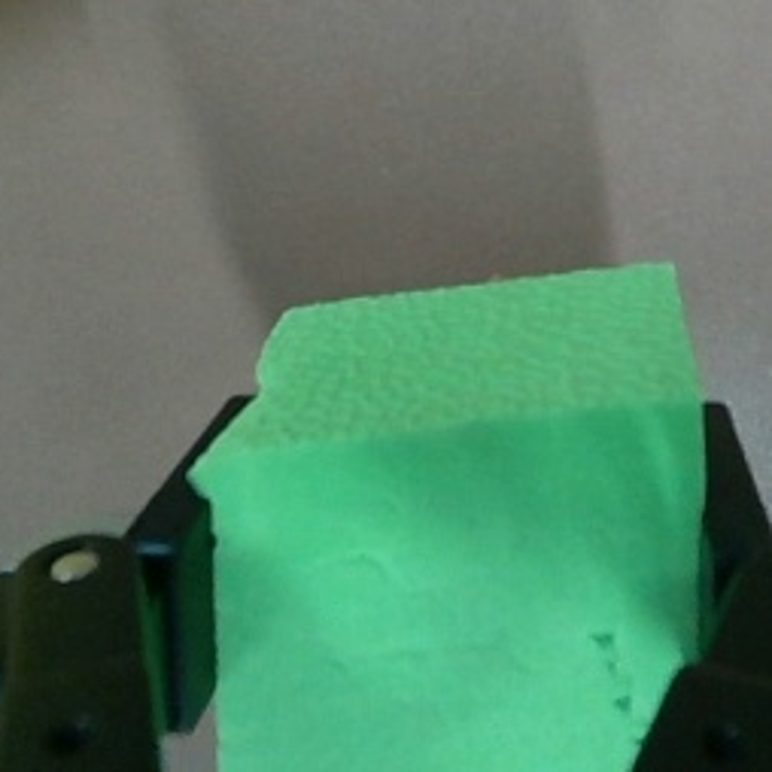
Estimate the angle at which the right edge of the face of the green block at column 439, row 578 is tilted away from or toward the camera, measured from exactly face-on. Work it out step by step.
Normal (right, down, forward): [-0.12, 0.28, -0.95]
Result: toward by 4°
